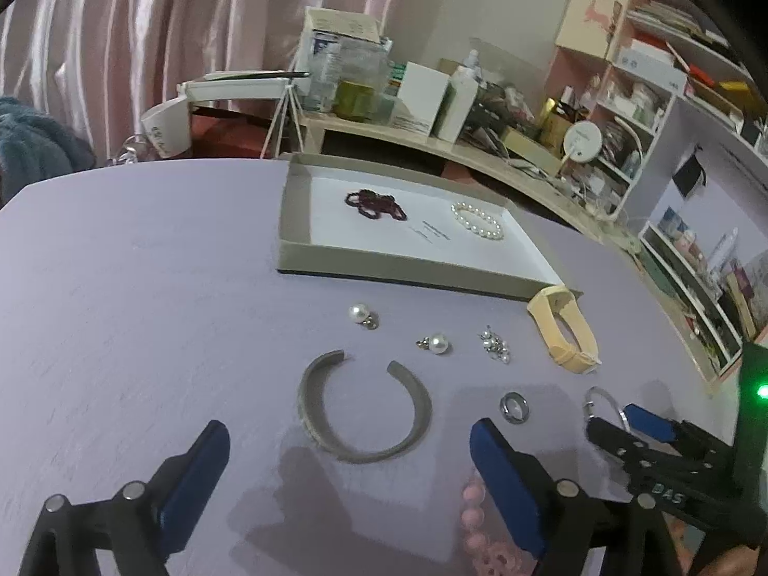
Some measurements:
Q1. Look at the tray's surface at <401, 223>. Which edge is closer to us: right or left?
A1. left

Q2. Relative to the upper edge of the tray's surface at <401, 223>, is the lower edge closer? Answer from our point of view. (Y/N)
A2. Y

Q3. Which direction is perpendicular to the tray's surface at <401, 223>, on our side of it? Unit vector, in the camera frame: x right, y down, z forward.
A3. (0.28, -0.72, -0.64)

